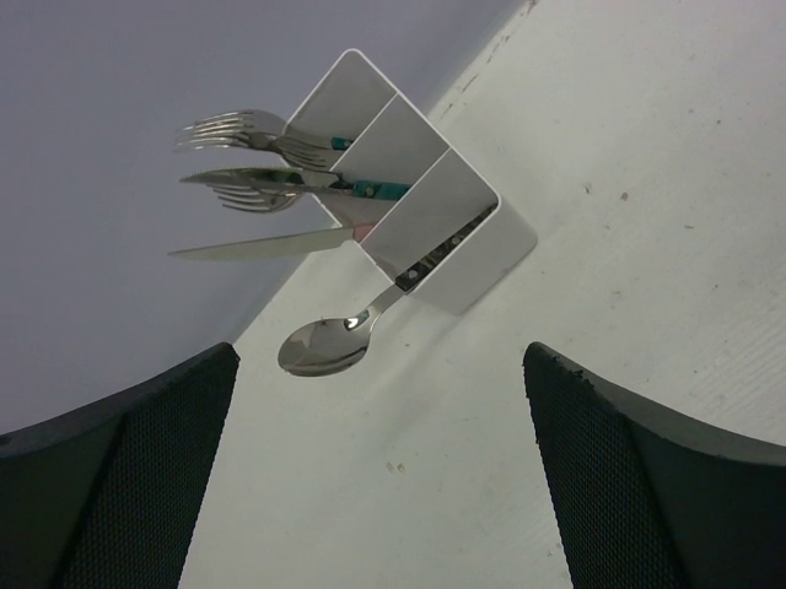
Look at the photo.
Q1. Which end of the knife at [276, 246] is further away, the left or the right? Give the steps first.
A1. Ends: right [374, 232]; left [170, 261]
Axis, left to right (right, down, forward): x=0.87, y=-0.18, z=0.46
Result: right

